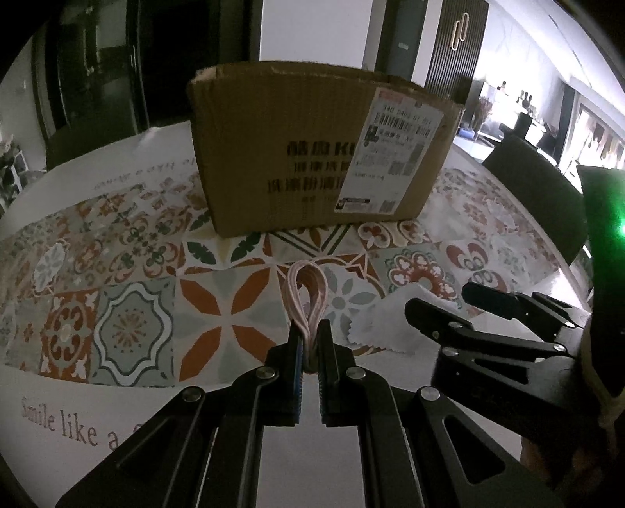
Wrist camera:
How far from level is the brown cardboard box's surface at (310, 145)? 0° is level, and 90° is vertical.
89 degrees
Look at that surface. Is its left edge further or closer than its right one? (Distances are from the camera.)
Closer
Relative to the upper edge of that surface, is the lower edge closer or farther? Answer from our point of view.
Farther
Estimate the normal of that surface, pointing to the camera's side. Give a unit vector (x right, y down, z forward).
x=0.23, y=0.76, z=-0.60
